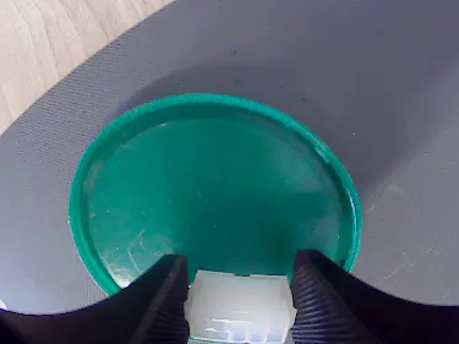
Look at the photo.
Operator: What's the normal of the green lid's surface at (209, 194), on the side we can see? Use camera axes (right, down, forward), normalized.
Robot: (0.00, 0.23, -0.97)
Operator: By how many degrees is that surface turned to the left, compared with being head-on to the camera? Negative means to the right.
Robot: 4
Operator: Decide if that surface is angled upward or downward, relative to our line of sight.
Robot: Downward
